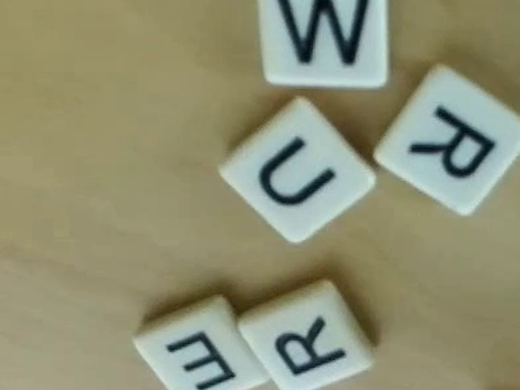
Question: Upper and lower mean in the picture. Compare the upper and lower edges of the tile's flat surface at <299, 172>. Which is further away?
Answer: lower

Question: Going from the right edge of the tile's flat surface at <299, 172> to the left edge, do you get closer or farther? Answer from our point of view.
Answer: farther

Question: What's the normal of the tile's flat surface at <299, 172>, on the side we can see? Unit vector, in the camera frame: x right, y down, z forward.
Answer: x=-0.18, y=0.41, z=-0.89

